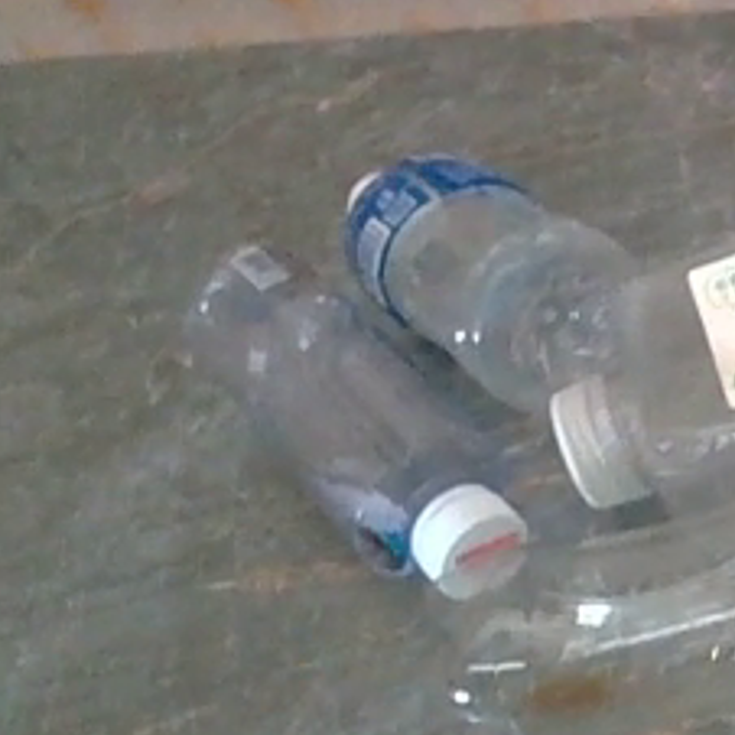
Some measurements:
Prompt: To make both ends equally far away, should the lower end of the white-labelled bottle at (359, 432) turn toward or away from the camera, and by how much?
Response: Turn it 45 degrees away from the camera.

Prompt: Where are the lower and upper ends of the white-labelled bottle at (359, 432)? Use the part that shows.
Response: (500, 585) and (209, 270)

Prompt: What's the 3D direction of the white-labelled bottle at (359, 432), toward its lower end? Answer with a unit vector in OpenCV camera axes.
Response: (0.48, 0.51, -0.71)

